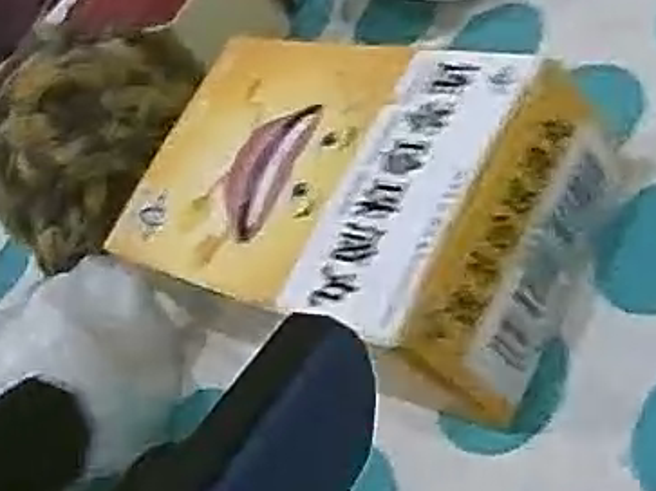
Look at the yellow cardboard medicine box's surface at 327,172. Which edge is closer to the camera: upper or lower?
lower
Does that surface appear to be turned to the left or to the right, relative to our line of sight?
left
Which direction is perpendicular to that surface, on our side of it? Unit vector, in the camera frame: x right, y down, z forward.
x=-0.61, y=-0.52, z=-0.60
